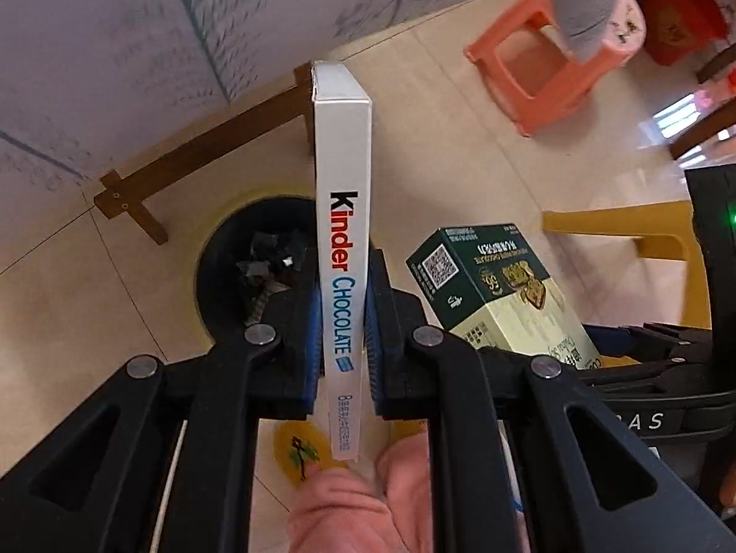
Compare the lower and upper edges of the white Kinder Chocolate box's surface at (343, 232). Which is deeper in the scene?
Lower.
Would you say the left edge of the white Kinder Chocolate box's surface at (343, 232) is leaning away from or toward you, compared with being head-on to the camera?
Toward.
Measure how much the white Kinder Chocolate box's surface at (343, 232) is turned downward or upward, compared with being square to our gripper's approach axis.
Down by 6 deg.
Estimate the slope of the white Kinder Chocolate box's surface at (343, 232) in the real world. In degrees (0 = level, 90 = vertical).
37 deg.
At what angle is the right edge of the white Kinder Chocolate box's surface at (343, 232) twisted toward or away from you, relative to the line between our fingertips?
Away by 6 deg.
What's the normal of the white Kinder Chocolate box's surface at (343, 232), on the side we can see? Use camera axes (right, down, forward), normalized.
[0.19, 0.61, -0.77]
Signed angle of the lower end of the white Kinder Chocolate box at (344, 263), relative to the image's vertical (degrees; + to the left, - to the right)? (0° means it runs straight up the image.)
0
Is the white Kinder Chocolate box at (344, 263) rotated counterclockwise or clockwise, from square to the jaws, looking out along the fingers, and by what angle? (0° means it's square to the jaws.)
CCW by 2 deg.
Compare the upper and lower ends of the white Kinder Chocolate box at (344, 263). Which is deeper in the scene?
Lower.
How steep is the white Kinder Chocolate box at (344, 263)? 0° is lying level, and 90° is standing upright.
37 deg.
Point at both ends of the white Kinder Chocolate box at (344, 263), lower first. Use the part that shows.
(344, 461) and (342, 61)
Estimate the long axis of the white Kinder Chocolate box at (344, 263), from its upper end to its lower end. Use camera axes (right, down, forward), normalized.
[-0.03, 0.79, 0.61]
